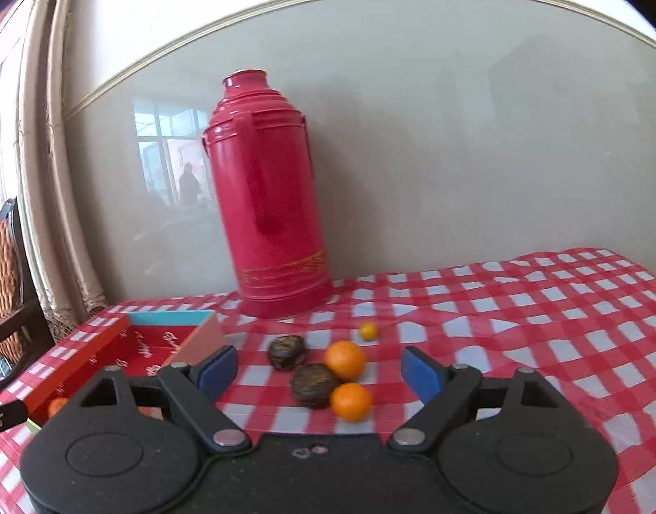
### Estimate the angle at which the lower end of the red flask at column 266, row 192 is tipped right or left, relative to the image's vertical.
11° right.

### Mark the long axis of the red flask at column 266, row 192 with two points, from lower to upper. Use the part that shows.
column 293, row 315 and column 244, row 70

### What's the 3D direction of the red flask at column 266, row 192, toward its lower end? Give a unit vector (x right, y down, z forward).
[0.16, 0.94, 0.30]

